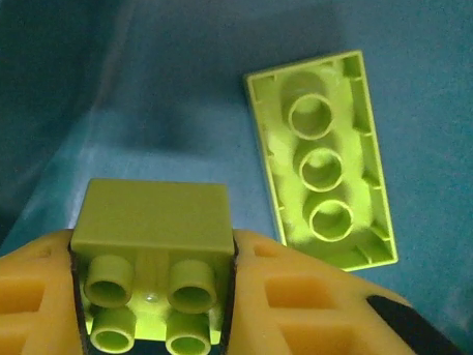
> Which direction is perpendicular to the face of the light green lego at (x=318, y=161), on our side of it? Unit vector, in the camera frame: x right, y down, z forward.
[0.15, 0.33, -0.93]
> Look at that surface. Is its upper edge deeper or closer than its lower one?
Closer.
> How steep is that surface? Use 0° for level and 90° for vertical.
2°.
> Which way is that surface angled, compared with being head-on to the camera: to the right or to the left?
Right.
